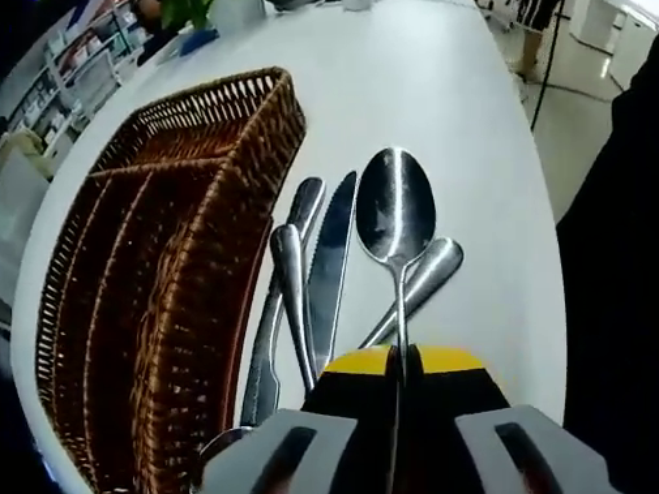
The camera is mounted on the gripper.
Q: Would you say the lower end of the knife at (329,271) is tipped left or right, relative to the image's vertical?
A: Left
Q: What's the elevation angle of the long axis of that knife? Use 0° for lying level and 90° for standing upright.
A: 0 degrees
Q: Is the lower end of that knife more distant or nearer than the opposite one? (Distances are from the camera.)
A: Nearer
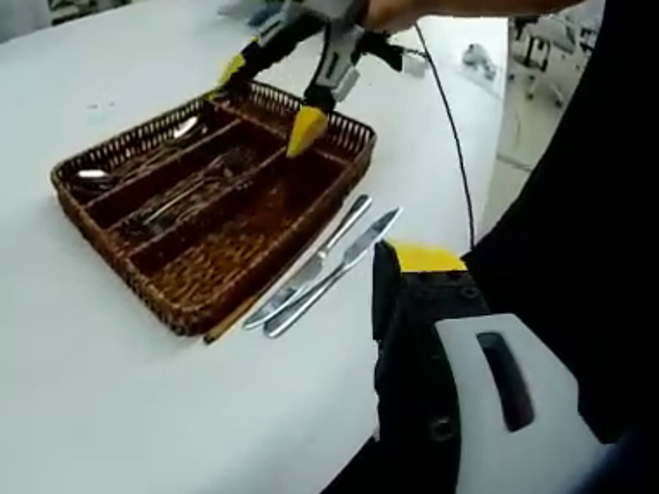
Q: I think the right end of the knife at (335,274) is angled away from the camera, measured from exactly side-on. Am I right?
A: Yes
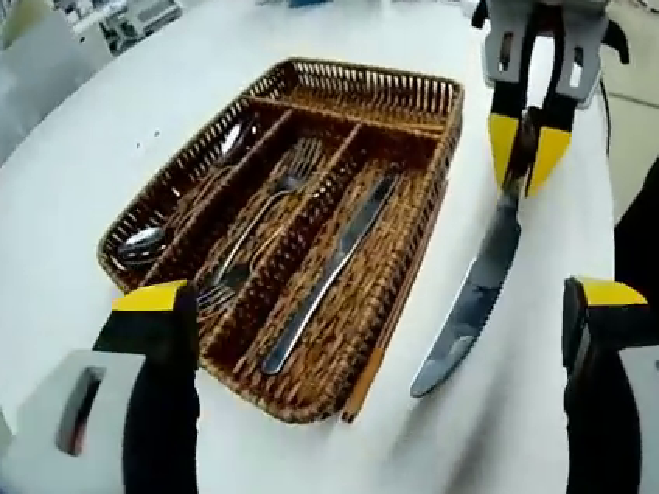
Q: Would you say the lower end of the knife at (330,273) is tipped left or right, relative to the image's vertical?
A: Left
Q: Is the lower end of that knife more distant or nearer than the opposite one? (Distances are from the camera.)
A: Nearer
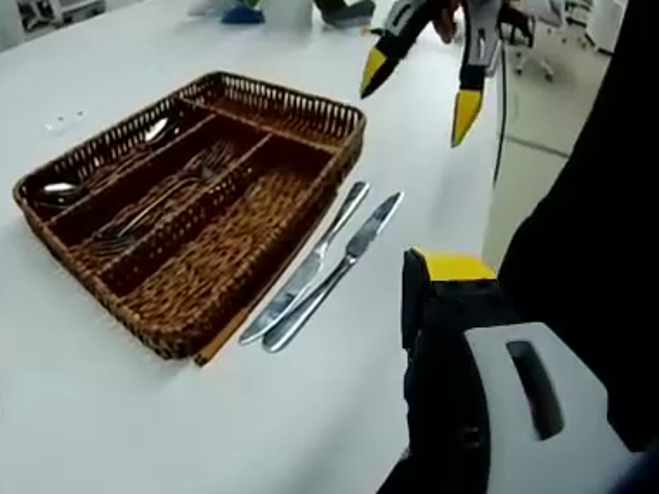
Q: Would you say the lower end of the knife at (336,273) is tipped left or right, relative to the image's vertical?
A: Left
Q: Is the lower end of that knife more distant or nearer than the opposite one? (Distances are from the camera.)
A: Nearer
